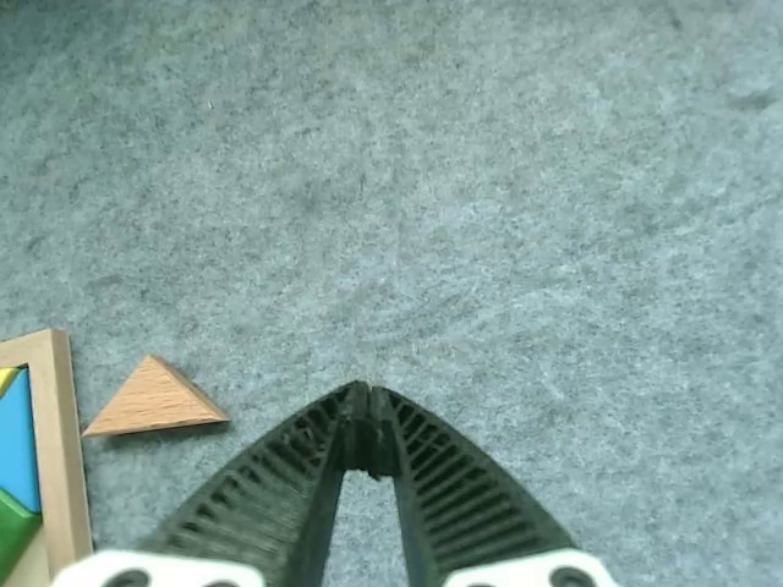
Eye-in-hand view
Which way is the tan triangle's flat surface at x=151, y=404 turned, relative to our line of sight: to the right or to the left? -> Left
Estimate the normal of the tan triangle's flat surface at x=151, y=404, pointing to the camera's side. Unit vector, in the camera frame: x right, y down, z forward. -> [-0.14, -0.23, -0.96]
